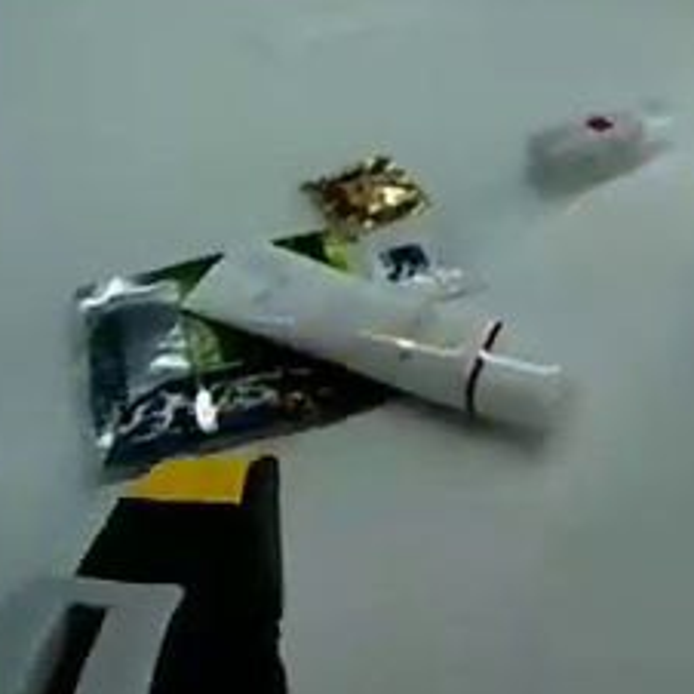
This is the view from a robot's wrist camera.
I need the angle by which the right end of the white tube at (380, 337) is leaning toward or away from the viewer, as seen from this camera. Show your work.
Ends: right (567, 401); left (199, 258)
Axis, left to right (right, down, forward): x=0.83, y=0.32, z=-0.45
Result: Toward the viewer by 27 degrees
